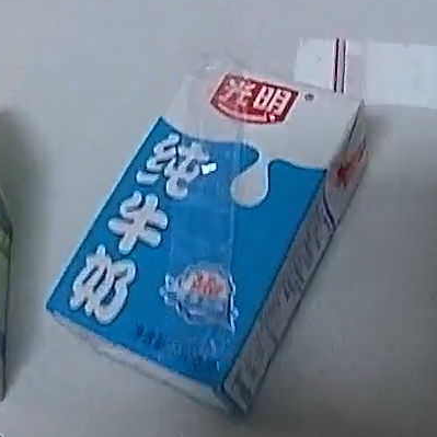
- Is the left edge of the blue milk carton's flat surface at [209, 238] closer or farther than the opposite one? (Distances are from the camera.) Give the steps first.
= Normal (right, down, forward): (-0.19, -0.47, -0.86)
Result: Farther.
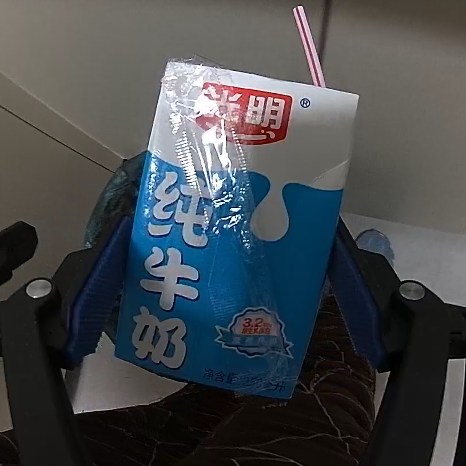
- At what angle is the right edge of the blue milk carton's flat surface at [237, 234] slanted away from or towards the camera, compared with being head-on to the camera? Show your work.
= Normal (right, down, forward): (-0.08, 0.14, -0.99)
Result: Towards by 4°.
